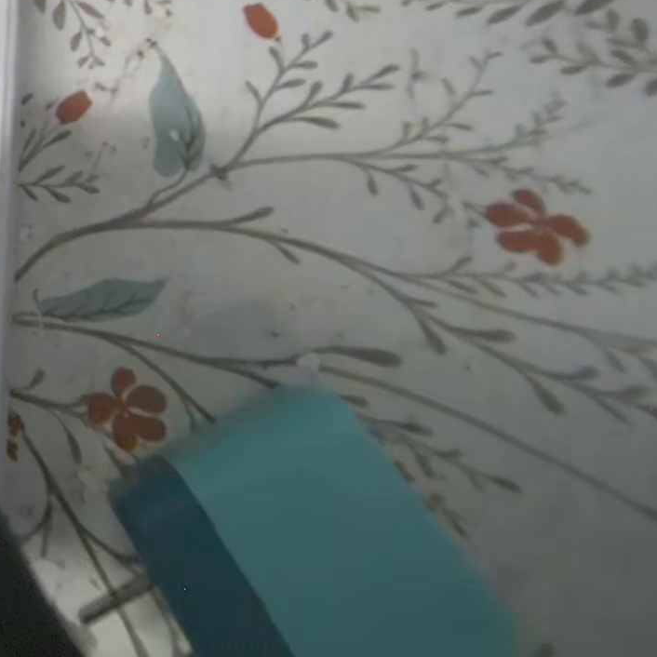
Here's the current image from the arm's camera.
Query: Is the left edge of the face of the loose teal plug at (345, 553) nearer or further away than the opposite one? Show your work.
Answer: Normal (right, down, forward): x=0.37, y=-0.10, z=-0.92
Result: nearer
